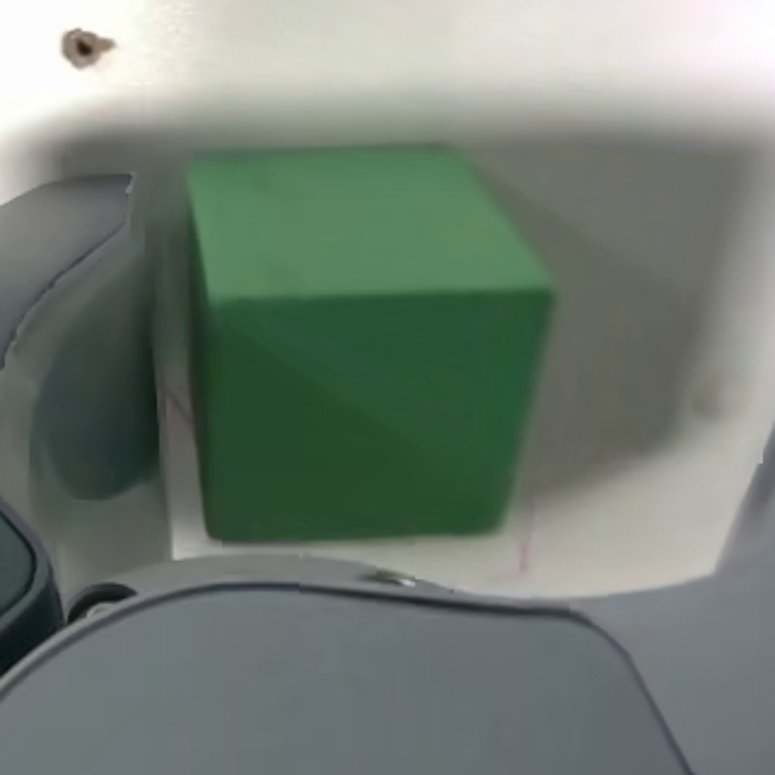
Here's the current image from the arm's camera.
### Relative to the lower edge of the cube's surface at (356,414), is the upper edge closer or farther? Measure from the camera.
closer

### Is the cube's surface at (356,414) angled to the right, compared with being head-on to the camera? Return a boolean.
true

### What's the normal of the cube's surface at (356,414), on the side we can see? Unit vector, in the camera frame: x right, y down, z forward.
(0.23, 0.56, -0.79)

